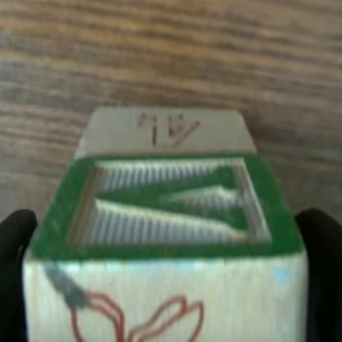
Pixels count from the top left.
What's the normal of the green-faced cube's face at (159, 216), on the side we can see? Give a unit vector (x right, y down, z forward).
[0.00, -0.87, -0.50]
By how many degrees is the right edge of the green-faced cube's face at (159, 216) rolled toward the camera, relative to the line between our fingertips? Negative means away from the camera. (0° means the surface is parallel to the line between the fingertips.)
1
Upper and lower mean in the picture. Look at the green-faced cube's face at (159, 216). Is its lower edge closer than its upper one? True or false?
true
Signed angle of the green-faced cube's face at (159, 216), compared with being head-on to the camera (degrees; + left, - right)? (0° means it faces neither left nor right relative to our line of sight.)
1
